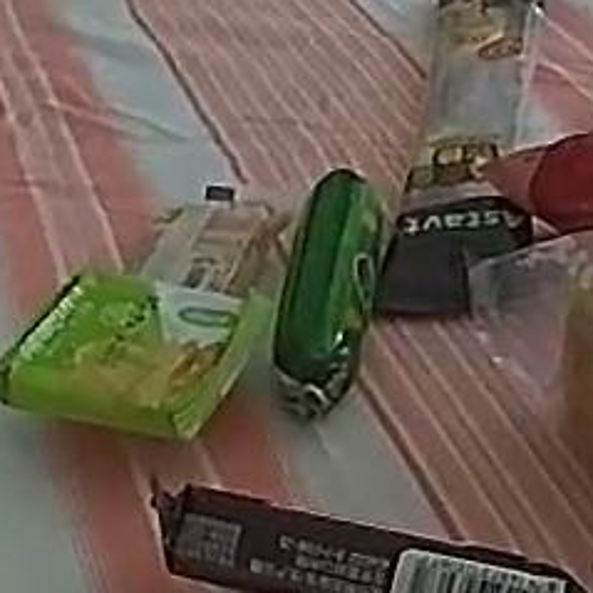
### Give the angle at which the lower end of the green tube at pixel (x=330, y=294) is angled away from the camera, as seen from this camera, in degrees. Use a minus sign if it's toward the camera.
-52

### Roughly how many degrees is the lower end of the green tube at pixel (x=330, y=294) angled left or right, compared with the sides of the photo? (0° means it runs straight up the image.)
12° left

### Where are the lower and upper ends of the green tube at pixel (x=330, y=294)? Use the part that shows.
(x=303, y=419) and (x=357, y=169)

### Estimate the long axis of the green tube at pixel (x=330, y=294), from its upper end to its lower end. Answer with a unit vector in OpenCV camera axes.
(-0.15, 0.61, -0.77)

